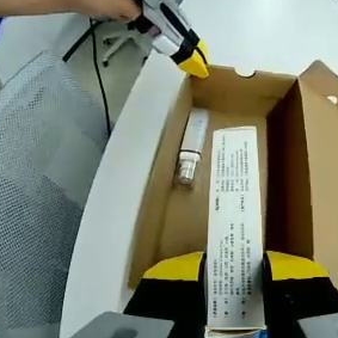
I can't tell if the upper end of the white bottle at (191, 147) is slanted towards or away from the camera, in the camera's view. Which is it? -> Away from the camera
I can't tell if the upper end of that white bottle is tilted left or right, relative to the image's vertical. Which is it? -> Right
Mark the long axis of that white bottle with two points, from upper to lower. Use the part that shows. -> (201, 110) and (182, 185)
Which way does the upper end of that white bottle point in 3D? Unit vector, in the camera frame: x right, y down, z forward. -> x=0.24, y=-0.87, z=0.42
